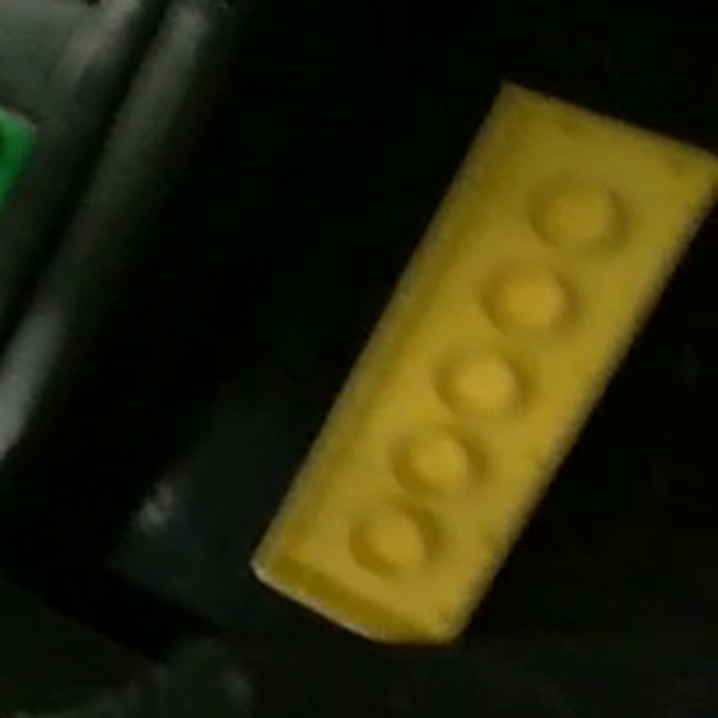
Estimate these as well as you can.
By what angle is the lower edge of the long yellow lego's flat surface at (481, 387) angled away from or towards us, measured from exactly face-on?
Away from us by 6 degrees.
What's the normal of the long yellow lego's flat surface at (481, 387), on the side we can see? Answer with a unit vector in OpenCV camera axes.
[-0.08, 0.08, -0.99]
